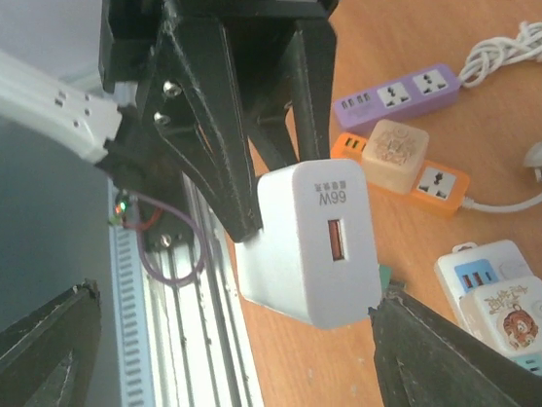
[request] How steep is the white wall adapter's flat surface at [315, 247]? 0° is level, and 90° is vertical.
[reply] 41°.
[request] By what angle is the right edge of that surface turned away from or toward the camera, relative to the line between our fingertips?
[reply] 22° away.
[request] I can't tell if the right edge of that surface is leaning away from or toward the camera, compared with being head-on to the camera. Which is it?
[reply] Away.
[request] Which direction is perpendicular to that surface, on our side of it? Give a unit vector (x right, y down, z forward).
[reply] (0.45, -0.07, -0.89)
